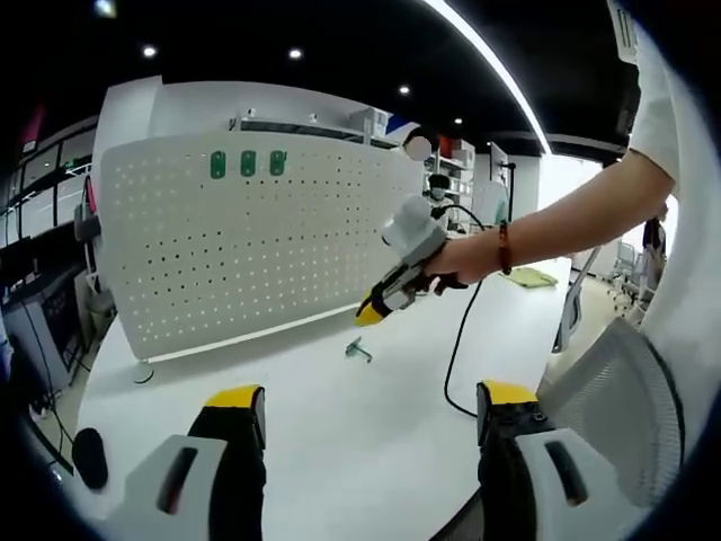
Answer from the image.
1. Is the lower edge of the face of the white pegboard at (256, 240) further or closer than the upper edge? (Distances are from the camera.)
further
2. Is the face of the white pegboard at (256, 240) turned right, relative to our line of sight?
yes
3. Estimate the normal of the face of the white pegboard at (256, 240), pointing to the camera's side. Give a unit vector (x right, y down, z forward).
[0.62, 0.25, -0.74]
